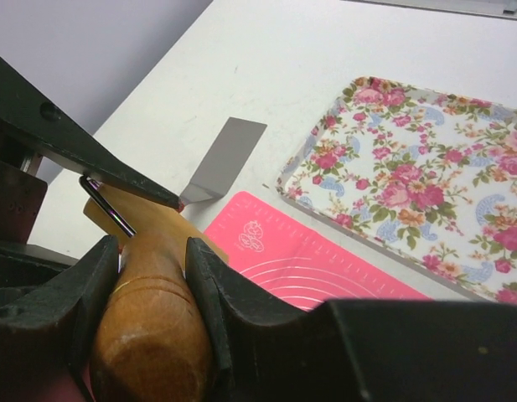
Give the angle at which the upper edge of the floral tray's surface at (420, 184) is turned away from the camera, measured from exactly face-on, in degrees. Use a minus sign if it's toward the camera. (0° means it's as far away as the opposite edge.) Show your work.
Normal (right, down, forward): [-0.25, -0.46, -0.85]
Result: 30
